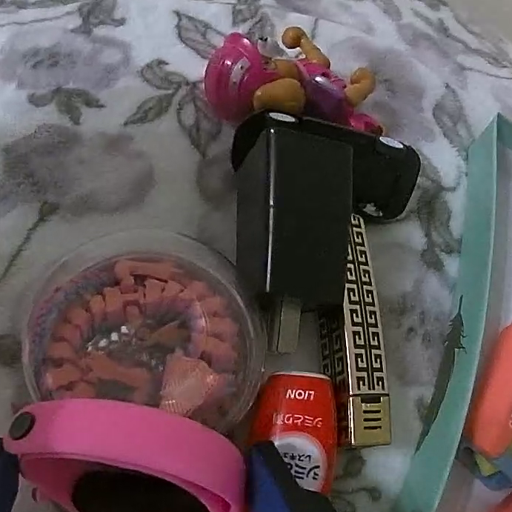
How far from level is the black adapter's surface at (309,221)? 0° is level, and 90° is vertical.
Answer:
18 degrees
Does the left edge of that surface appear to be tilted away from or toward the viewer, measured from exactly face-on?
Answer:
Toward
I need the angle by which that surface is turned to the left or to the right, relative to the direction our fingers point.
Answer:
2 degrees left
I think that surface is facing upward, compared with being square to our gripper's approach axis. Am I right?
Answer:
Yes
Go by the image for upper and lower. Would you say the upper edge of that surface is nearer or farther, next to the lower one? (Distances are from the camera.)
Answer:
Farther
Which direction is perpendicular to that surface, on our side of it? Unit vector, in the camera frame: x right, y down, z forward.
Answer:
(0.25, -0.16, -0.95)
